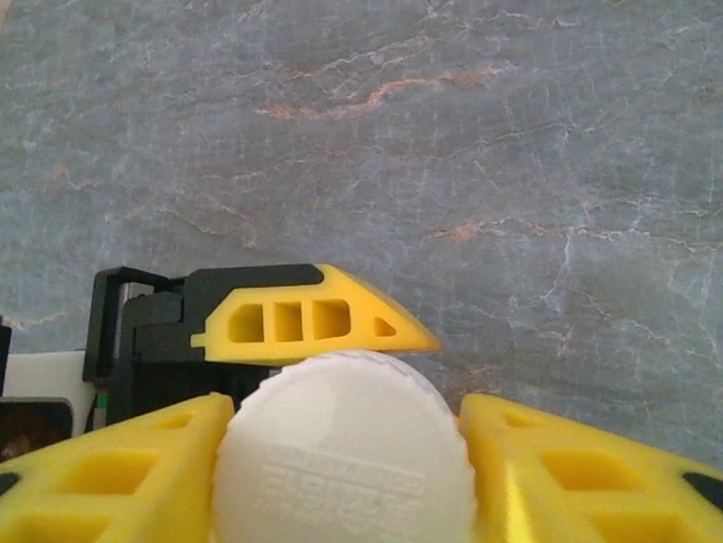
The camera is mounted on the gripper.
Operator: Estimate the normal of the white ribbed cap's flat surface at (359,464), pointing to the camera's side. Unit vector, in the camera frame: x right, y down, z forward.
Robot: (0.09, -0.28, -0.96)
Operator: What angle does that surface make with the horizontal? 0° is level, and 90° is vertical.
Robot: 30 degrees
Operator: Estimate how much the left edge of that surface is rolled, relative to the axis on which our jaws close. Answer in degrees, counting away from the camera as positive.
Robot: -4
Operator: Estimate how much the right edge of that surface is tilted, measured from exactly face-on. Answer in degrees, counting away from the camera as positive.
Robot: 5
